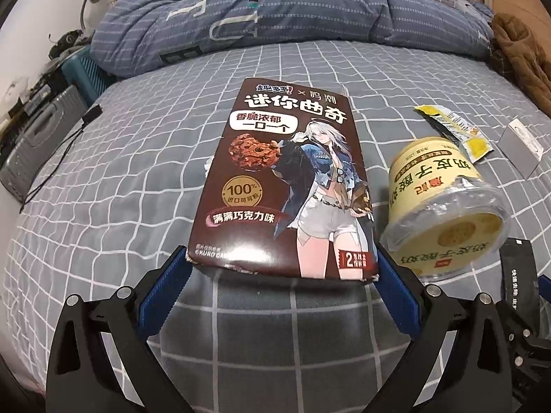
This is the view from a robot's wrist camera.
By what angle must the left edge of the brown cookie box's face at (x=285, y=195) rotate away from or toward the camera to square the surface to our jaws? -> turn it away from the camera by 4°
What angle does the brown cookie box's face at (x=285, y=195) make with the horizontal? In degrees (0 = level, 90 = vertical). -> 14°
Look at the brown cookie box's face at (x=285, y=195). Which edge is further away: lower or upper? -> upper
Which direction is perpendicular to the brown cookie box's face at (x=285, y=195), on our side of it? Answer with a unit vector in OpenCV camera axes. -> [0.08, -0.47, -0.88]
